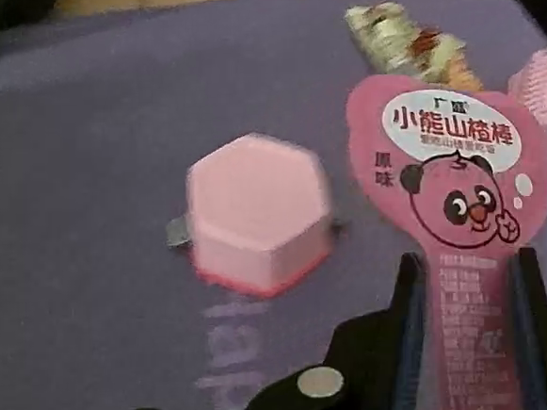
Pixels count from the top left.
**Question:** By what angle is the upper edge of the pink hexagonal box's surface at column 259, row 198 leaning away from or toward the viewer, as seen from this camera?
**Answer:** away from the viewer by 36 degrees

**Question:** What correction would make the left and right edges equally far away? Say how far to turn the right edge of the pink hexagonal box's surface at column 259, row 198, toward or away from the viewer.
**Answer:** turn it toward the viewer by 1 degree

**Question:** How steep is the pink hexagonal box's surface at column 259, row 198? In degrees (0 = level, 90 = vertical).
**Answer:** 1 degree

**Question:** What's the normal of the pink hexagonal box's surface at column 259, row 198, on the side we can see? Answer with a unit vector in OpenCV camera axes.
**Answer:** [0.03, -0.58, -0.81]

